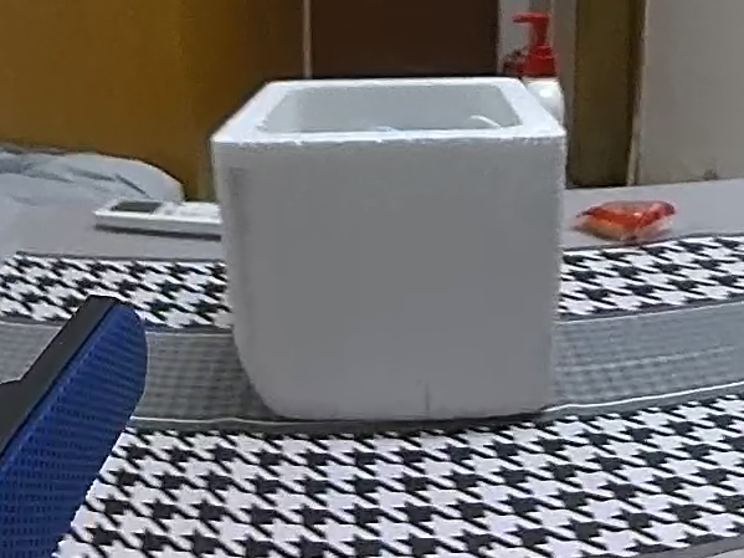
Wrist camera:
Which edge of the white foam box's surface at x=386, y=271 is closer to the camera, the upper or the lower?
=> Upper
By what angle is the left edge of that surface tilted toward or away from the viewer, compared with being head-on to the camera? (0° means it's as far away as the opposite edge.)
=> Away by 1°
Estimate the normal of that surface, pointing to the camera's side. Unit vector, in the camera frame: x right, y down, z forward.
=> (-0.03, 0.41, -0.91)
